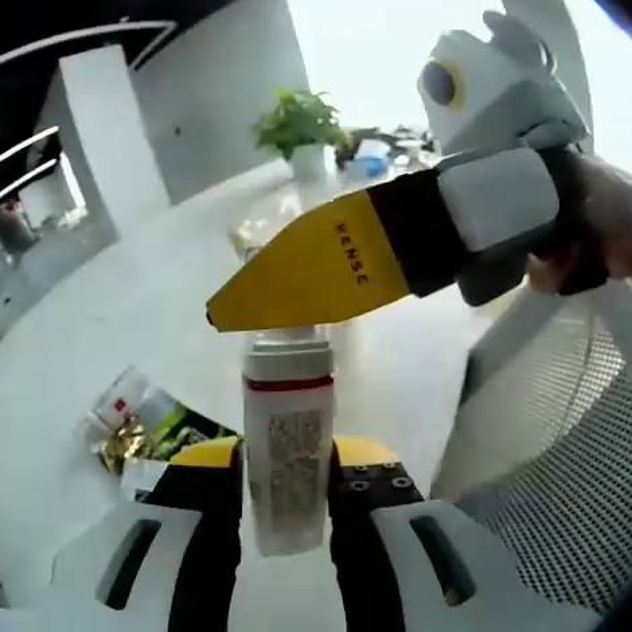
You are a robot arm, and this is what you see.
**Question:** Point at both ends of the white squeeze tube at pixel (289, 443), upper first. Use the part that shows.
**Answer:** (286, 327) and (290, 556)

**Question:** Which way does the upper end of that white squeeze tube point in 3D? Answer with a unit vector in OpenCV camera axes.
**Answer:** x=-0.02, y=-0.99, z=-0.10

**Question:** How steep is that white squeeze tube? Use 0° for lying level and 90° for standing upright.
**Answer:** 55°.

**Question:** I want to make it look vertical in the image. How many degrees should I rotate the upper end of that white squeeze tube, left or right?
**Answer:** Turn it 1° right.

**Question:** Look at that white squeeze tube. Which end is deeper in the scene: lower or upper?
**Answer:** Lower.

